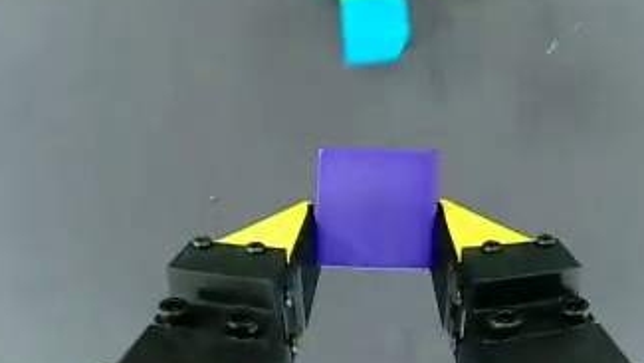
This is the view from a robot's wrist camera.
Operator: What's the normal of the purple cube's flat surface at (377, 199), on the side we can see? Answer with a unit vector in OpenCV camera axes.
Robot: x=-0.13, y=-0.03, z=-0.99
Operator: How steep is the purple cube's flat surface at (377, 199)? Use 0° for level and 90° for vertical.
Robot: 6°
